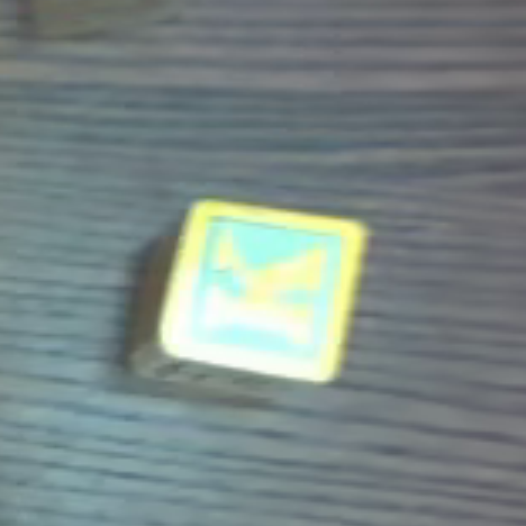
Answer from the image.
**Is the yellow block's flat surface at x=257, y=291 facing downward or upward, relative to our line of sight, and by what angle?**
up by 12 degrees

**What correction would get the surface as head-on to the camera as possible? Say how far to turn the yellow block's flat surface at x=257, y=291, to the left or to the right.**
turn it left by 14 degrees

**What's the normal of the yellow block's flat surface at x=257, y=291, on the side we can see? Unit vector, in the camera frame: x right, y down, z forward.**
(0.24, -0.23, -0.94)

